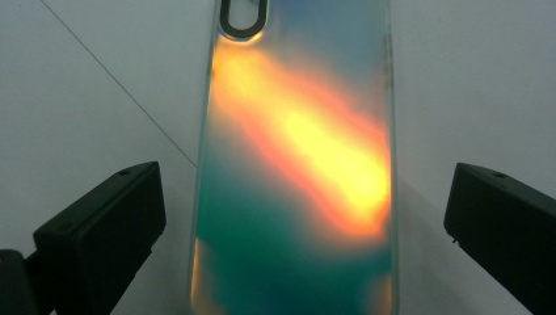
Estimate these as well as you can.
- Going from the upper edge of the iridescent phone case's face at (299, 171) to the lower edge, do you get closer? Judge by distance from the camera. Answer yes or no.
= yes
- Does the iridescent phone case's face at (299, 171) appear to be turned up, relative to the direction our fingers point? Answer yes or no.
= yes
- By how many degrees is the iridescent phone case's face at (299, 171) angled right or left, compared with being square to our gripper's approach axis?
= 3° left
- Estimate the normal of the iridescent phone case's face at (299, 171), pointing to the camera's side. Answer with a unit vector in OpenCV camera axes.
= [-0.03, -0.20, -0.98]
